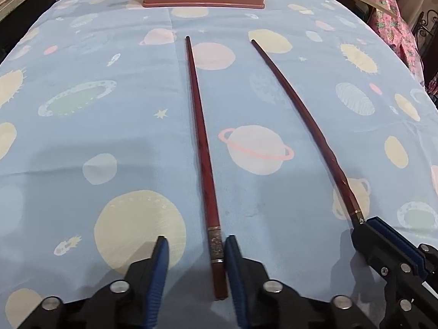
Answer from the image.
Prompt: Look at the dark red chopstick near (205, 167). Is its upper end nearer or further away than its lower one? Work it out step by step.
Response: Ends: upper (187, 36); lower (222, 299)
Axis, lower to upper (right, down, forward): x=-0.14, y=-0.86, z=0.49
Result: further away

